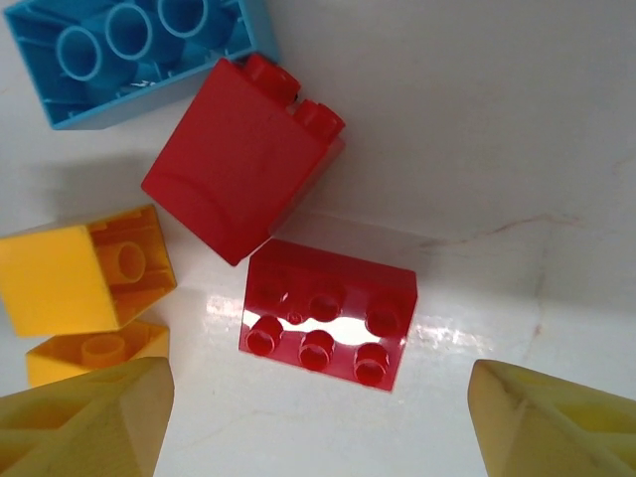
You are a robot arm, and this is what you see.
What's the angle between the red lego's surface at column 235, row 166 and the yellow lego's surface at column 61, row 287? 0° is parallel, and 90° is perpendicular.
1 deg.

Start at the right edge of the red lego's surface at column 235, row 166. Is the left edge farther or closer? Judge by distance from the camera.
Farther.

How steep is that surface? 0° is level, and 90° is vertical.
1 deg.

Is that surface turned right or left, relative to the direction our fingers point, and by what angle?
Left by 11 deg.

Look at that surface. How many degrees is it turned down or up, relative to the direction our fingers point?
Up by 11 deg.

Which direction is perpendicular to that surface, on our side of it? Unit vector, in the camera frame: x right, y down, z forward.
[-0.19, 0.26, -0.95]

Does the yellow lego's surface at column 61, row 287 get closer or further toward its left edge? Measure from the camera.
Further.

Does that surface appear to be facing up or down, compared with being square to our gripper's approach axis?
Up.

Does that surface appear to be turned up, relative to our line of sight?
No.

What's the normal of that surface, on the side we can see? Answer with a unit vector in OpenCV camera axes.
[-0.21, 0.26, -0.94]

